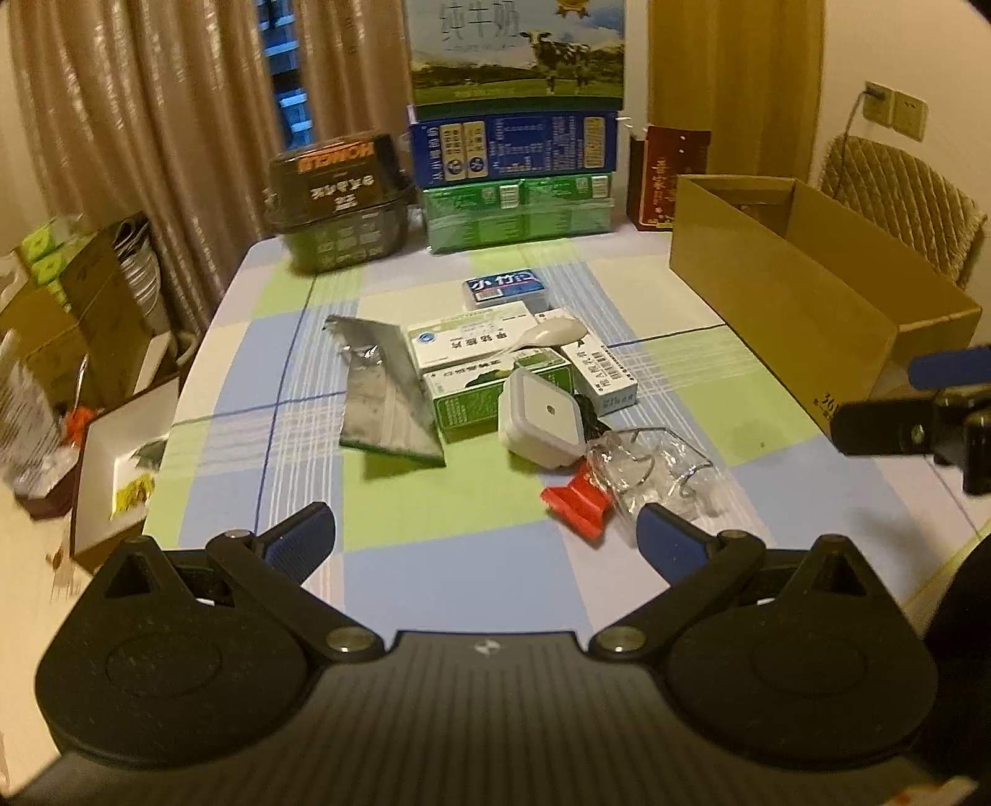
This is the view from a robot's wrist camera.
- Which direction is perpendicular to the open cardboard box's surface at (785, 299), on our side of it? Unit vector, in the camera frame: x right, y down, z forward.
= (-0.97, 0.22, -0.08)
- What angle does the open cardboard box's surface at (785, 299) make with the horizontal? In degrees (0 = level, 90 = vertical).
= 87 deg
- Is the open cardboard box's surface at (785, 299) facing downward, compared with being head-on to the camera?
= Yes
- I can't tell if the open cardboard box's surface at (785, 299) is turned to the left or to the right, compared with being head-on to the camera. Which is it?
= To the left
